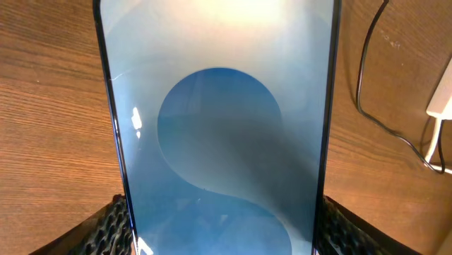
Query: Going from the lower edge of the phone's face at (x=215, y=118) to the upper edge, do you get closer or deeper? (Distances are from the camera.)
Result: closer
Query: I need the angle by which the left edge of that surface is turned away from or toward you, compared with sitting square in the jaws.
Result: 0°
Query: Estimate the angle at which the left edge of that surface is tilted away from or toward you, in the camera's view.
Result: away by 3°
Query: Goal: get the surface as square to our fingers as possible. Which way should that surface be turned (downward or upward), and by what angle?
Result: turn it down by 11°
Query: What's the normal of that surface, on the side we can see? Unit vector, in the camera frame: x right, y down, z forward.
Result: x=-0.01, y=0.26, z=-0.97
